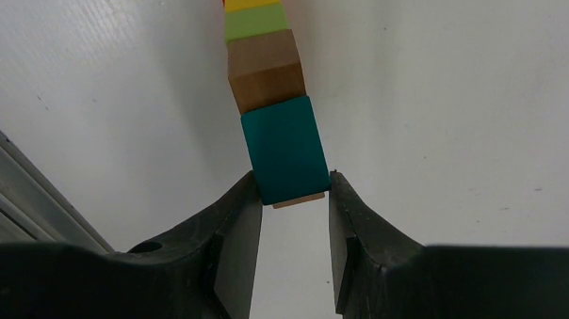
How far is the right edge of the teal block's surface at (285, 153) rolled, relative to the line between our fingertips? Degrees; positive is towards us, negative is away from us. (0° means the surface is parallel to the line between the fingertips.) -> -4
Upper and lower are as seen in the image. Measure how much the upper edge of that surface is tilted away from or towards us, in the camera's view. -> towards by 11°
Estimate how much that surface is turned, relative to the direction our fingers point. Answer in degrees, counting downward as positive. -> -42
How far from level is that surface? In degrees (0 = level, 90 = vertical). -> 35°
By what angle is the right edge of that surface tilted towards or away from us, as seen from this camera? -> 0°
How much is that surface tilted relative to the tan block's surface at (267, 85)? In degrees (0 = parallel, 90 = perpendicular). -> 33°
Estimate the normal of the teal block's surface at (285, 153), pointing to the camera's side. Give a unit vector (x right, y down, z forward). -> x=-0.01, y=0.20, z=-0.98
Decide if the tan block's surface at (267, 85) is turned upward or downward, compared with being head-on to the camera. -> down
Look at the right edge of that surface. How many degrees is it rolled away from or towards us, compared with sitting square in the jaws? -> away by 9°
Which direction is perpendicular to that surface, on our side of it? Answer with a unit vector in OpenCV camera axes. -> x=0.10, y=0.69, z=-0.72
